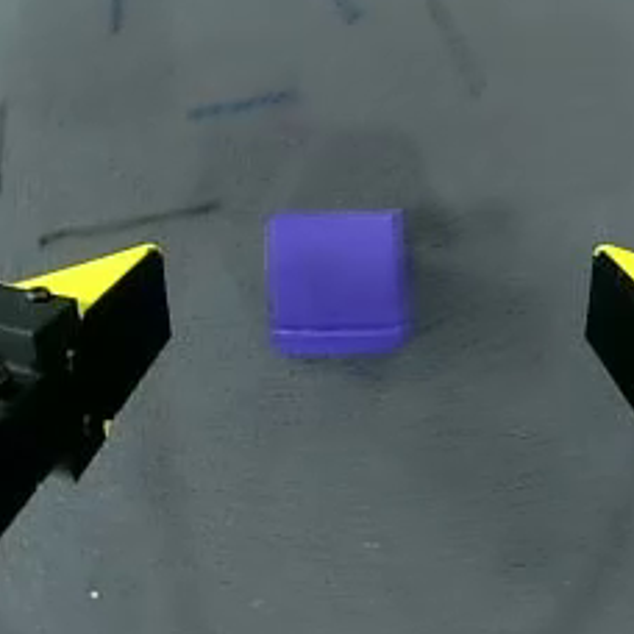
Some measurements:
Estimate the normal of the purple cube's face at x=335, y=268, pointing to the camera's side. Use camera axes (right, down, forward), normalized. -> [-0.04, -0.17, -0.98]
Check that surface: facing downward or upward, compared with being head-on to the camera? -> upward
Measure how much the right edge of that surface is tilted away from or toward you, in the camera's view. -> 1° toward me
